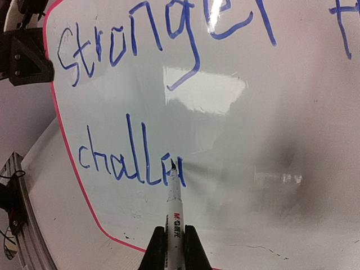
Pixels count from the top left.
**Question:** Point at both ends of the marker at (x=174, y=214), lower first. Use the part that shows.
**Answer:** (x=175, y=269) and (x=174, y=159)

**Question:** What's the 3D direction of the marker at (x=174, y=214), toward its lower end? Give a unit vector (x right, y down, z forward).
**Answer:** (0.03, 0.43, -0.90)

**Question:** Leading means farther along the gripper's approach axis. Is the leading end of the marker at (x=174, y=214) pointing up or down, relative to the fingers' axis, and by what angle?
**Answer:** Down by 1 deg.

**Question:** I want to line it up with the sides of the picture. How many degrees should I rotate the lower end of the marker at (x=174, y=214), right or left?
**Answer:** Turn it left by 1 deg.

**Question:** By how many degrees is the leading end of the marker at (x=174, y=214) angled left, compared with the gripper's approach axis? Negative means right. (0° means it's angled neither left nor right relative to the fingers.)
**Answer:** 1

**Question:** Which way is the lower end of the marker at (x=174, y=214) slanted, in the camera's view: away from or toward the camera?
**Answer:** Toward the camera.

